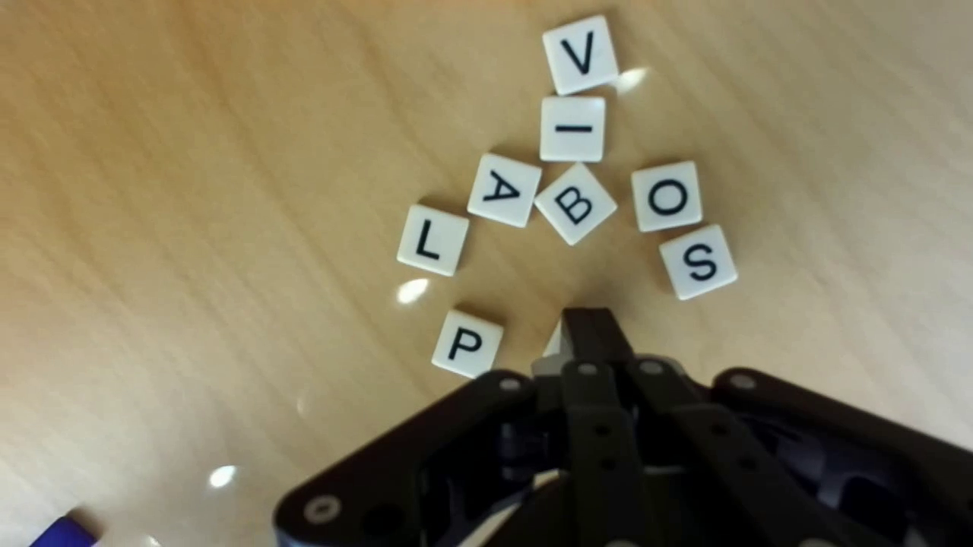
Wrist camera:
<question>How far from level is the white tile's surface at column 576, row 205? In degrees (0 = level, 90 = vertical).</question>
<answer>0 deg</answer>
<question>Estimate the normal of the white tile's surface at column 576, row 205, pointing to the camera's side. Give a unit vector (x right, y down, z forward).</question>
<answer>[-0.05, 0.13, -0.99]</answer>
